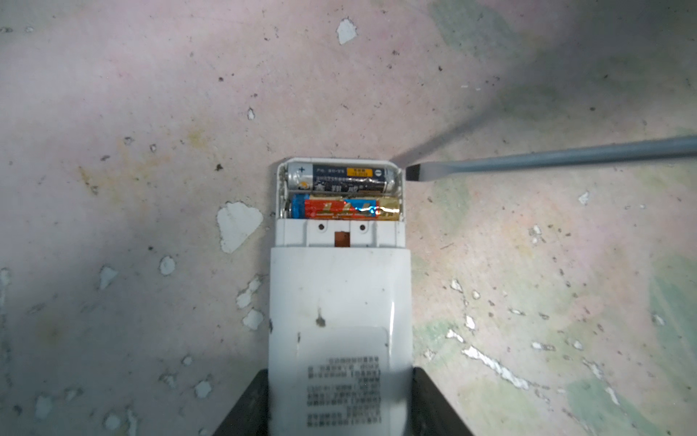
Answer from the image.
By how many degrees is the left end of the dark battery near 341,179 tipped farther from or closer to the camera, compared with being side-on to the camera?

closer by 4°

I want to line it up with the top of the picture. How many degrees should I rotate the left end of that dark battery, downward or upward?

turn it down by 2°

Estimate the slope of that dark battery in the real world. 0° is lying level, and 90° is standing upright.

1°

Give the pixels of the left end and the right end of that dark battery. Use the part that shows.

287,176 and 396,181

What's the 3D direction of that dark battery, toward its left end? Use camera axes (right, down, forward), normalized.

[-0.99, -0.03, -0.10]

